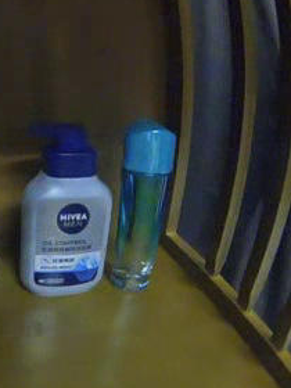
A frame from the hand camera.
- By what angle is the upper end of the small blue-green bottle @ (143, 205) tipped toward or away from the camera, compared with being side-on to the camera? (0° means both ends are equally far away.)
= toward by 25 degrees
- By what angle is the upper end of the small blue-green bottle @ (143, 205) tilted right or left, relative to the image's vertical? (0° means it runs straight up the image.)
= right by 9 degrees
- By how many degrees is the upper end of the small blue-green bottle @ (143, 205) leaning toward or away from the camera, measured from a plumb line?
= 0 degrees
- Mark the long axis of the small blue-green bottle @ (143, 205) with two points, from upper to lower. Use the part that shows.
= (152, 120) and (125, 290)
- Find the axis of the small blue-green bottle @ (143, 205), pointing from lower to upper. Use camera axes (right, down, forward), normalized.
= (0.15, -0.91, -0.38)
